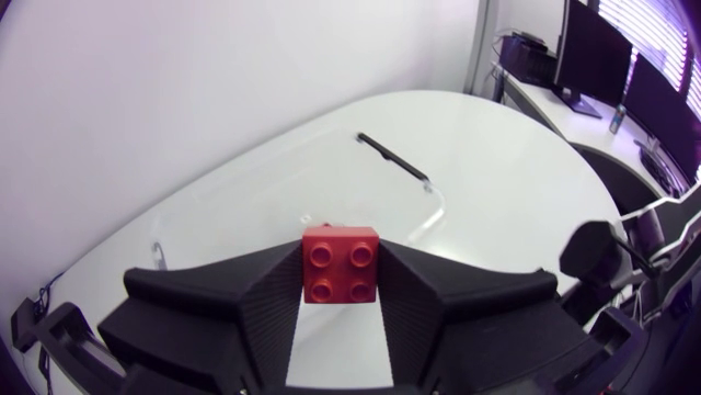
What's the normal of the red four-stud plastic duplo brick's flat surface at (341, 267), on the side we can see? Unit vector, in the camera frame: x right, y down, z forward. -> (0.05, 0.04, -1.00)
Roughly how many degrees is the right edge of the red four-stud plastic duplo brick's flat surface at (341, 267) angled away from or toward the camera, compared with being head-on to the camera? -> 1° away from the camera.
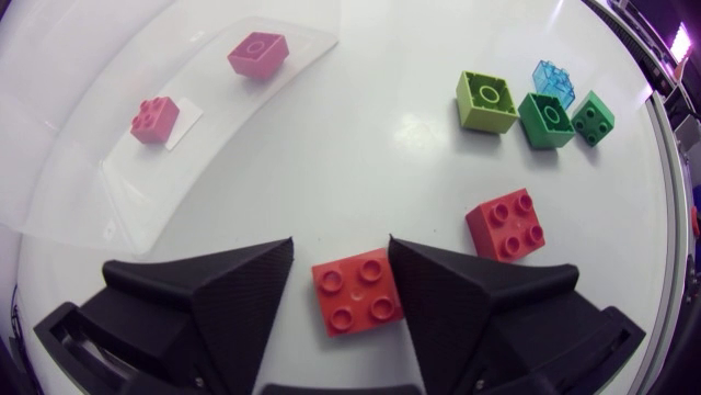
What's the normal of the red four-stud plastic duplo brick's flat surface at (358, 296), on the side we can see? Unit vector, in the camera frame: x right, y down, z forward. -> (-0.03, -0.36, -0.93)
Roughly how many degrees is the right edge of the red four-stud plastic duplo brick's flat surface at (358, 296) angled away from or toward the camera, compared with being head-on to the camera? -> 0°.
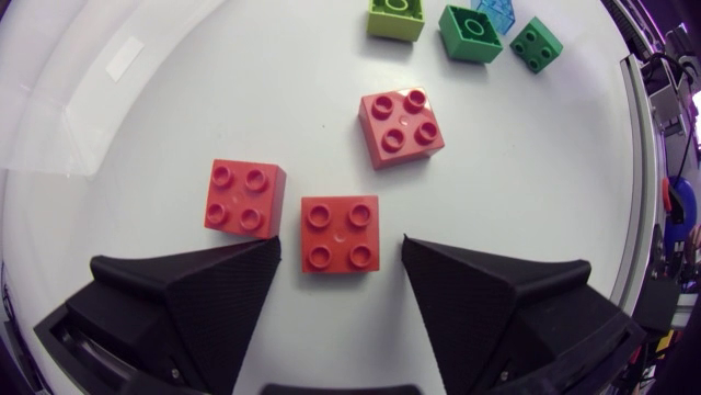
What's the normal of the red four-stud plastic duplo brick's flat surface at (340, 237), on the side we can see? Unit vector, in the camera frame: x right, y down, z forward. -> (0.03, -0.09, -1.00)
